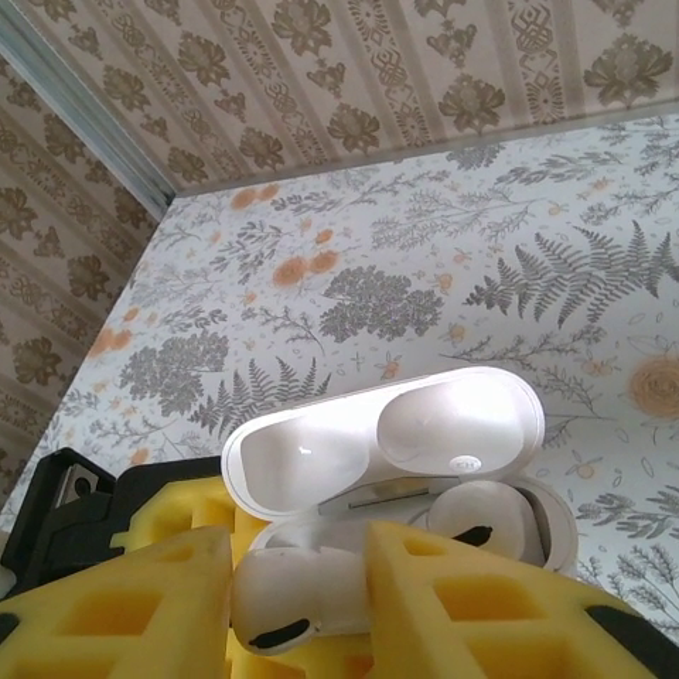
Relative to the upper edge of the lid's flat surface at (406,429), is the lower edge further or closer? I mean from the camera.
Further
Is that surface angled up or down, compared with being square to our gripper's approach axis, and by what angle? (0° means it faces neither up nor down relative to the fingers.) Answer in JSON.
{"direction": "up", "degrees": 16}
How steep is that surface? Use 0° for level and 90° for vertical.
46°
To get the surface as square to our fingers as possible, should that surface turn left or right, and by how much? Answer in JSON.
{"turn": "right", "degrees": 13}
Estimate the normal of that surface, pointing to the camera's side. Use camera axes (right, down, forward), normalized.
[-0.13, 0.15, -0.98]
